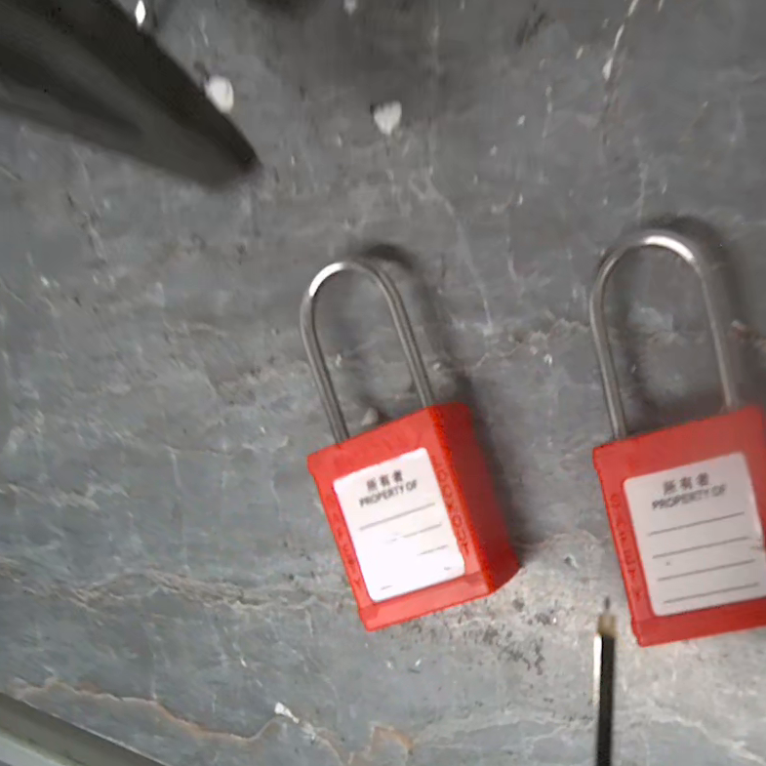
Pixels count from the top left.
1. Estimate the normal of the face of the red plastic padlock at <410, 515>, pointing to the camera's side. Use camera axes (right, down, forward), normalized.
x=-0.49, y=0.02, z=-0.87
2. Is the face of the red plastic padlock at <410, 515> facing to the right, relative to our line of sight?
no
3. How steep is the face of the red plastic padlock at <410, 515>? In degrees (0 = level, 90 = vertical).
1°
